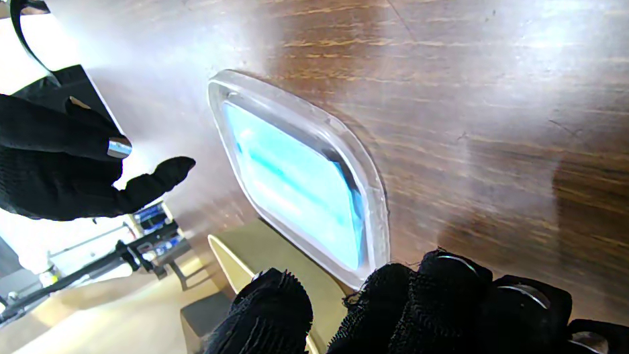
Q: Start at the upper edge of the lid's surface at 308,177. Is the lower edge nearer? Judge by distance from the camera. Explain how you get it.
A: Normal (right, down, forward): x=-0.80, y=0.42, z=-0.44
Result: nope
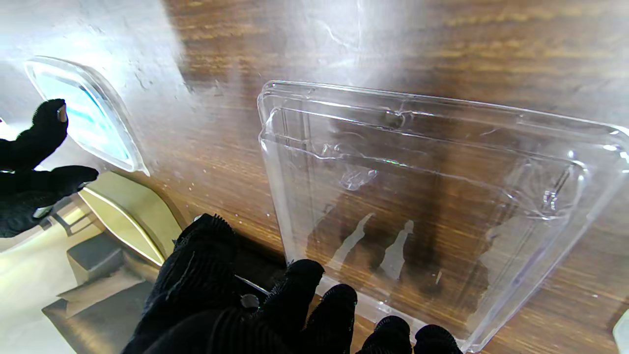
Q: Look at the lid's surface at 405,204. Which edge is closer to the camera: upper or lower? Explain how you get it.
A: Normal (right, down, forward): x=-0.51, y=0.56, z=-0.65
Result: upper
